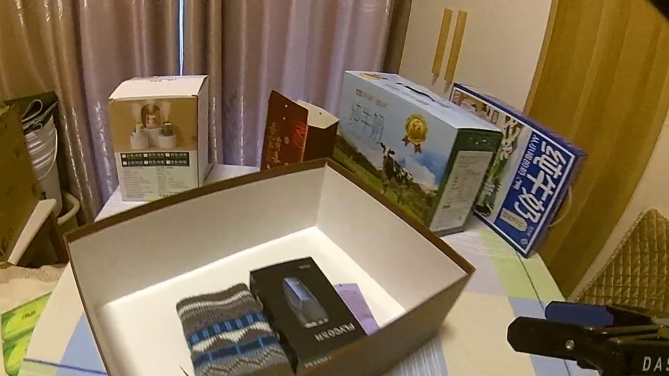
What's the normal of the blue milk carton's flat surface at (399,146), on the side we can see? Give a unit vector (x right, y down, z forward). x=-0.83, y=0.13, z=-0.54
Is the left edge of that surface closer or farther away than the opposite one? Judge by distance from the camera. Farther away.
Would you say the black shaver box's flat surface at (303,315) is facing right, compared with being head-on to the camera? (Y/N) Y
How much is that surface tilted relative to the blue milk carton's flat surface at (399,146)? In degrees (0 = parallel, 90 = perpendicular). 89 degrees.
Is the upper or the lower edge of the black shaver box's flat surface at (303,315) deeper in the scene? Upper.
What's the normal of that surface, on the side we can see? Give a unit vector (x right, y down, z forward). x=0.17, y=-0.86, z=-0.49
